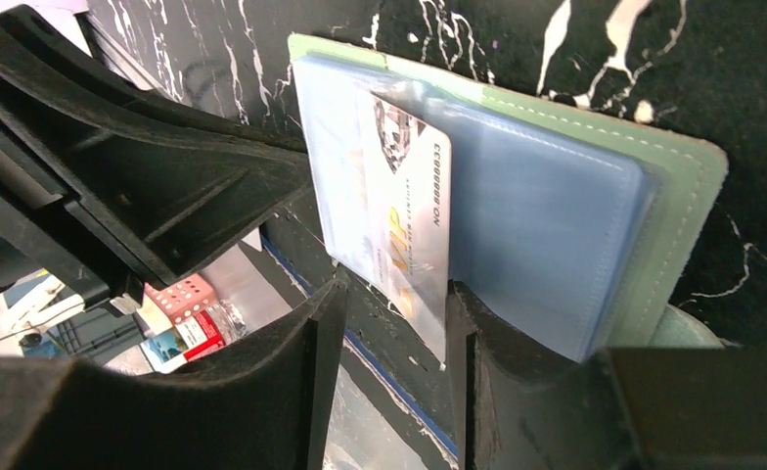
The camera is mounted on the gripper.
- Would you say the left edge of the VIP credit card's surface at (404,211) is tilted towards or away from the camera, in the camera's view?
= Away from the camera
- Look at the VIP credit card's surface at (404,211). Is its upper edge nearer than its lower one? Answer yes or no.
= Yes
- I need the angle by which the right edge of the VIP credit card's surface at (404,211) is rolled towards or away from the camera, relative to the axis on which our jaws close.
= Towards the camera by 50 deg
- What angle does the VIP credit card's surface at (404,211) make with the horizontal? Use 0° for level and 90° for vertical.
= 3 deg
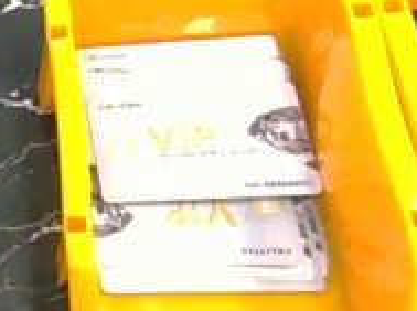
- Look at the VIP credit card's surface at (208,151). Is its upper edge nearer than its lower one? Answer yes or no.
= No
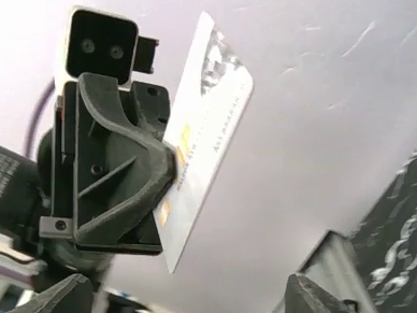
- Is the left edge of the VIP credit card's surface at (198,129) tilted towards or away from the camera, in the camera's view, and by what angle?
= Away from the camera by 69 deg
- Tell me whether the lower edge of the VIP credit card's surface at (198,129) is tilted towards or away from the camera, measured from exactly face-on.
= Towards the camera
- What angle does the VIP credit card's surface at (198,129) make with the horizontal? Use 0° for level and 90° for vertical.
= 23 deg
